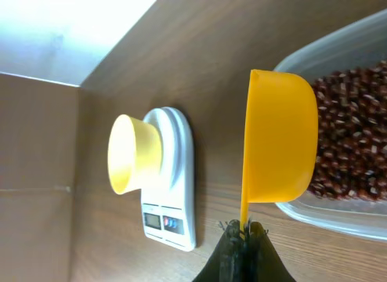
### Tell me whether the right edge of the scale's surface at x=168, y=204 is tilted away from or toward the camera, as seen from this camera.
toward

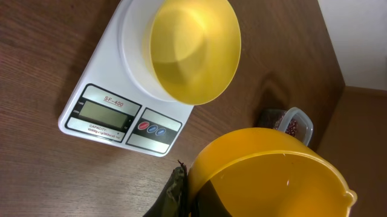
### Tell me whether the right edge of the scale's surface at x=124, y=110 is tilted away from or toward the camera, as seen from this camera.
away

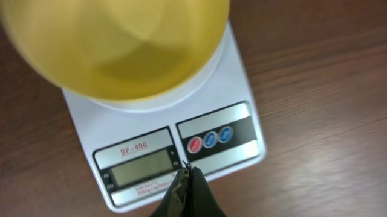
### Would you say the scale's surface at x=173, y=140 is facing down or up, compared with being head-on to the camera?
down

